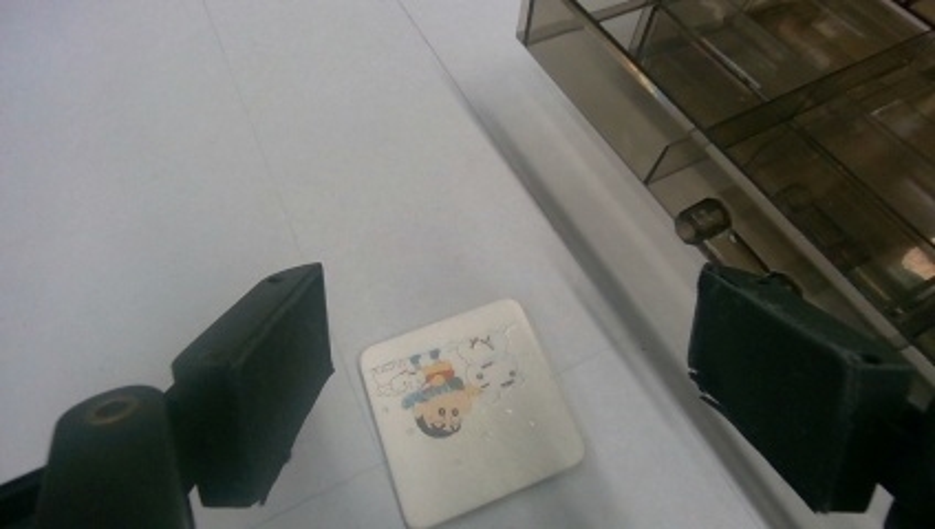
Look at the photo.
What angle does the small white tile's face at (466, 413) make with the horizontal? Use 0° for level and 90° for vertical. 1°.
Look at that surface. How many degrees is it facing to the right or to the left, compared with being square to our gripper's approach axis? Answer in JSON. {"direction": "none", "degrees": 0}
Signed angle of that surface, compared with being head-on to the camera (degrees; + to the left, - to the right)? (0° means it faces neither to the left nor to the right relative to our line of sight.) -1
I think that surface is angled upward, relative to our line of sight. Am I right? Yes.
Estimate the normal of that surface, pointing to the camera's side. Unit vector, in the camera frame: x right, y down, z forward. x=0.01, y=-0.44, z=-0.90
